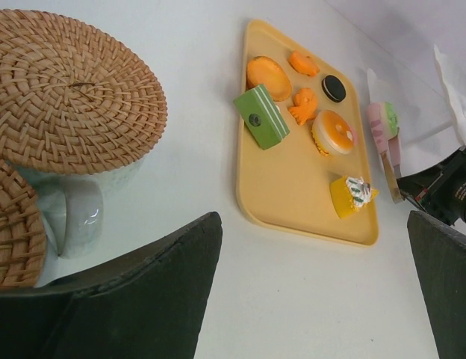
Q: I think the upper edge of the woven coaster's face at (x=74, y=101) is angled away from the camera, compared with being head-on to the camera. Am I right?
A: Yes
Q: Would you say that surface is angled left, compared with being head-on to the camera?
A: No
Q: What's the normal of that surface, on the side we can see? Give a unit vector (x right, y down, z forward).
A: [0.48, -0.38, -0.79]
